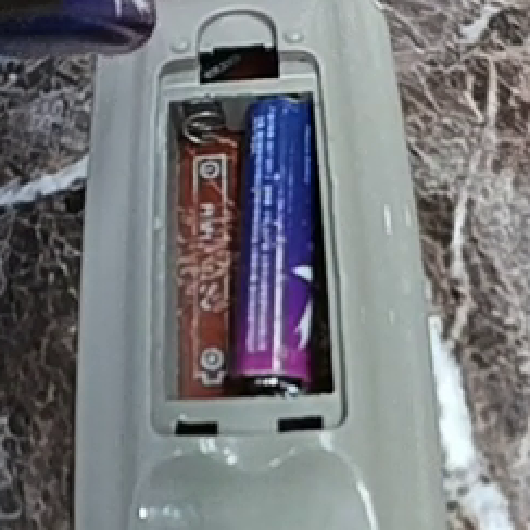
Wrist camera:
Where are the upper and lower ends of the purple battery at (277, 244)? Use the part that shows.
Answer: (278, 96) and (274, 392)
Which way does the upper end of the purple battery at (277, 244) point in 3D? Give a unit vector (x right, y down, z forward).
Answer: (0.02, -0.93, 0.37)
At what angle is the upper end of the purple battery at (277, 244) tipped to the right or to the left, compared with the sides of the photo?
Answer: To the right by 1 deg
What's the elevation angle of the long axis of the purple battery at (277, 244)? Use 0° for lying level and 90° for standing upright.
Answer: 0 deg
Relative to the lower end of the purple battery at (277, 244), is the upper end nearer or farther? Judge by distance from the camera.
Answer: Farther
